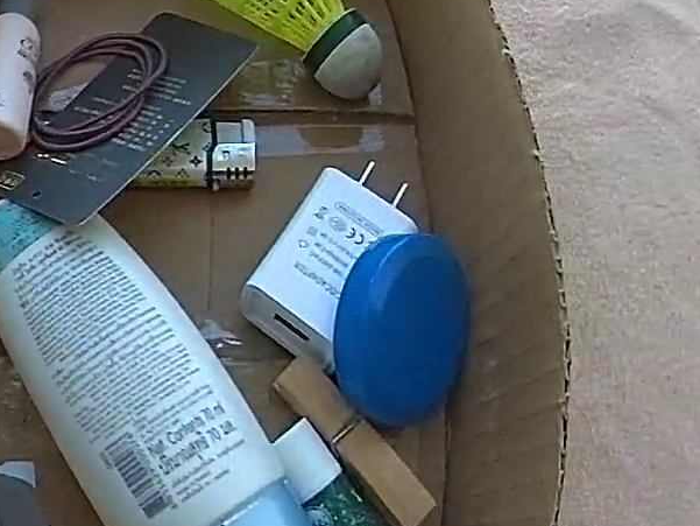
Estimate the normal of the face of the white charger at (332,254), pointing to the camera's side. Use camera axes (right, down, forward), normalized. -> (0.16, -0.47, -0.87)
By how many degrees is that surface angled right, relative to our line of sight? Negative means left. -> 9
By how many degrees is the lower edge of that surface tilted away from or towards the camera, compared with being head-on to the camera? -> towards the camera by 29 deg
